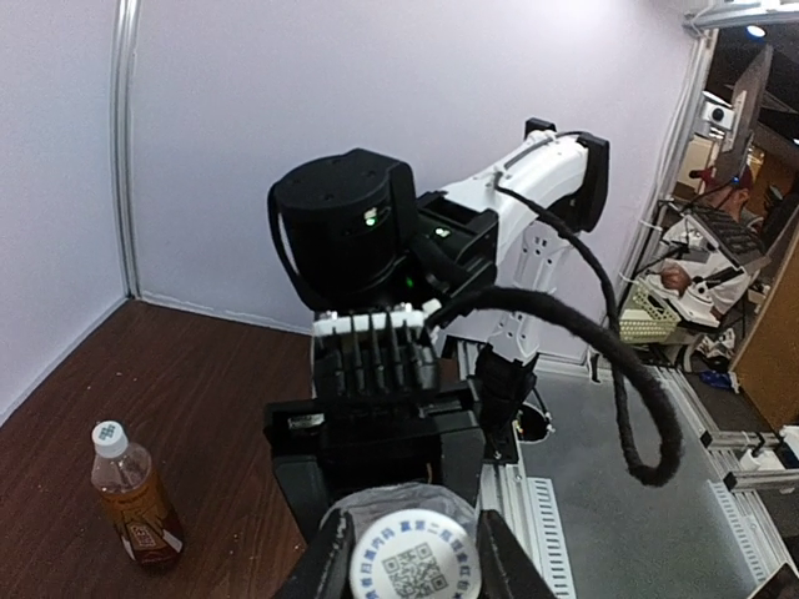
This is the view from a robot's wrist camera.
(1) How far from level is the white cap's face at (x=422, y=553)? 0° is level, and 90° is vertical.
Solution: 34°
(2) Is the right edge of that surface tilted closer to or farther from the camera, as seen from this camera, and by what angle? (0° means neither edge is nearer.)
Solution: 6° farther from the camera
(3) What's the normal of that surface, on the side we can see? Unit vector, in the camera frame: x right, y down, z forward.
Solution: (0.06, -0.47, -0.88)
